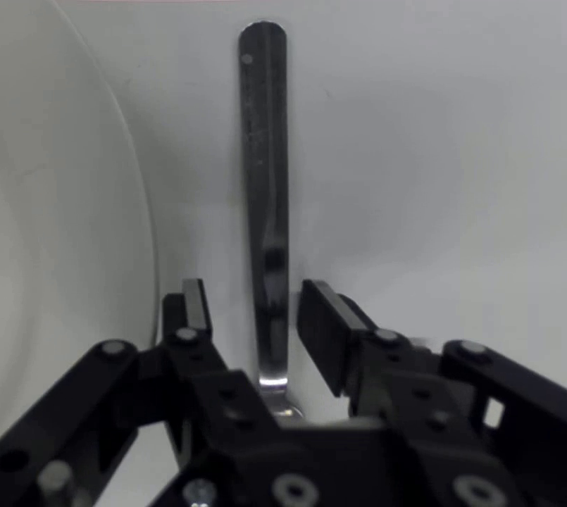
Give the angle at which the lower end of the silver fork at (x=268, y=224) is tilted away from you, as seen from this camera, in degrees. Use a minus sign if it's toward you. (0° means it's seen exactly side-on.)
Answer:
1
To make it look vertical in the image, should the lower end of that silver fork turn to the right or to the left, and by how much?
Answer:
Turn it left by 2°
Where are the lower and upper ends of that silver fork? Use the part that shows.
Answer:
(x=275, y=419) and (x=260, y=21)
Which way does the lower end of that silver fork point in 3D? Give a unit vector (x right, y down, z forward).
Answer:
(0.04, 1.00, 0.08)
